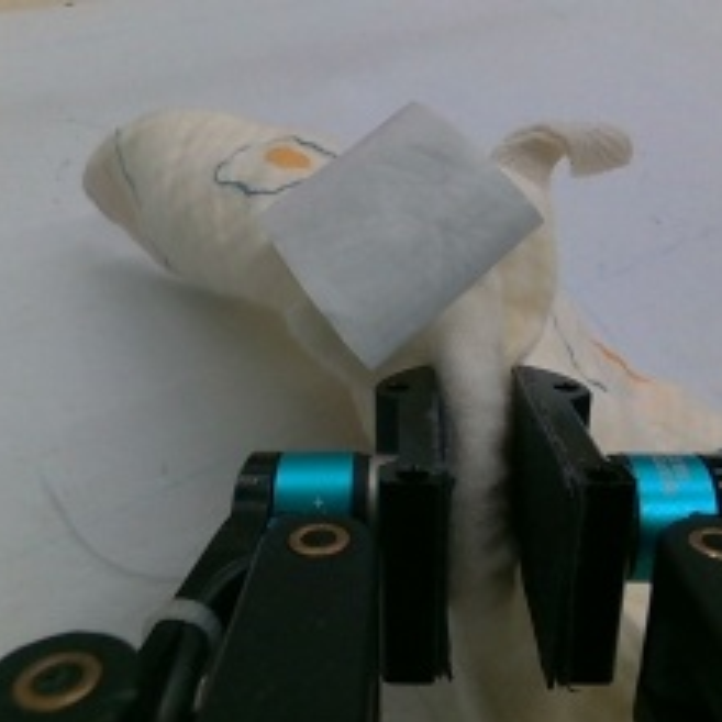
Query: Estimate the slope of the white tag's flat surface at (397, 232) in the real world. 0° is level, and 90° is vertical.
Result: 36 deg
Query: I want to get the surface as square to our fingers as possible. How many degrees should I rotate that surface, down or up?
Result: turn it down by 26 deg
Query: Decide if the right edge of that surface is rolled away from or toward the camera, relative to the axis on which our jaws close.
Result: toward
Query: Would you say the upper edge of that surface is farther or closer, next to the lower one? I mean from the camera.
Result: farther
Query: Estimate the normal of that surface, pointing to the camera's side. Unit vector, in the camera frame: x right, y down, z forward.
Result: [-0.26, -0.20, -0.94]
